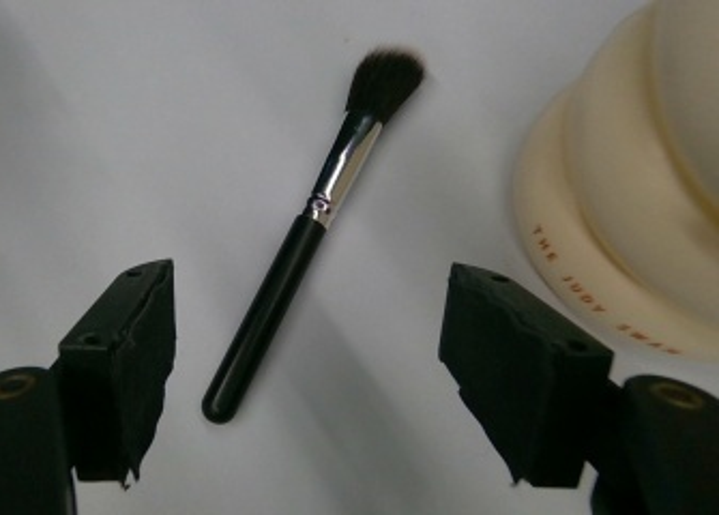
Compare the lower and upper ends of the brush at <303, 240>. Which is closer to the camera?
lower
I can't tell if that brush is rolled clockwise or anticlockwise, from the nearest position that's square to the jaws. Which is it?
clockwise
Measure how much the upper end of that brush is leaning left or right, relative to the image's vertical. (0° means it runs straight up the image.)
27° right
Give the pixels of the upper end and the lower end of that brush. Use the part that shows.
<402, 49> and <210, 420>
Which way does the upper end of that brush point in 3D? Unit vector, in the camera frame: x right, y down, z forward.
x=0.40, y=-0.86, z=0.32
